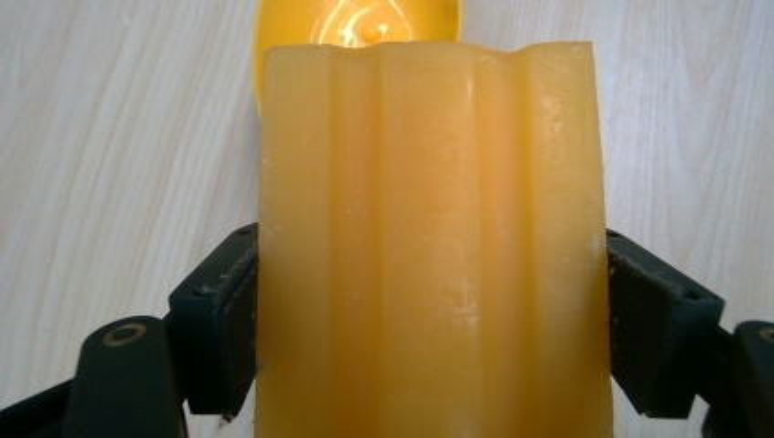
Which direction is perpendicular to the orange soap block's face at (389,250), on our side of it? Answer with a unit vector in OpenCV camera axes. (-0.08, -0.06, -0.99)
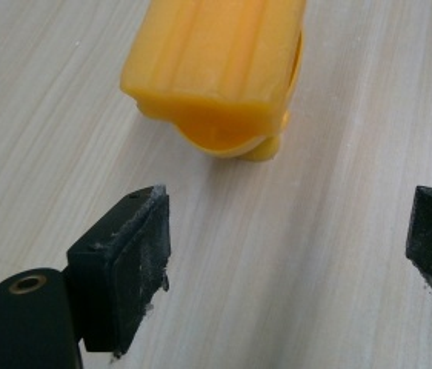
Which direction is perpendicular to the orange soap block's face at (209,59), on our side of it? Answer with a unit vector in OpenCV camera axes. (-0.20, -0.31, -0.93)
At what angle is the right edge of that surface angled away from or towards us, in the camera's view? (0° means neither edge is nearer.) towards by 15 degrees
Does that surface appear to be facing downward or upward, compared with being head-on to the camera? up
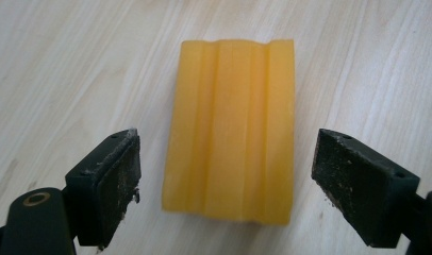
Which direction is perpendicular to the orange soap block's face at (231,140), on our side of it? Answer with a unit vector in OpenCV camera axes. (-0.11, -0.19, -0.97)
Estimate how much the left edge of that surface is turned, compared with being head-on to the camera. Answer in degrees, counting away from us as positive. 3
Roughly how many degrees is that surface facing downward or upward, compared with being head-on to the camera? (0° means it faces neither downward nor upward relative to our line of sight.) up by 8 degrees
